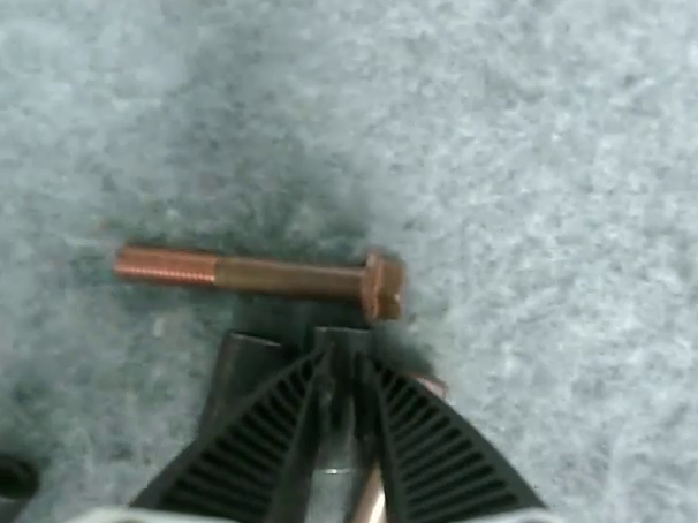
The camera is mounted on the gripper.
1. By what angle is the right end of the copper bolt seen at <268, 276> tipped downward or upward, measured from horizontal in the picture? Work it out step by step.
Ends: right <404, 289>; left <114, 261>
Result: 6° down
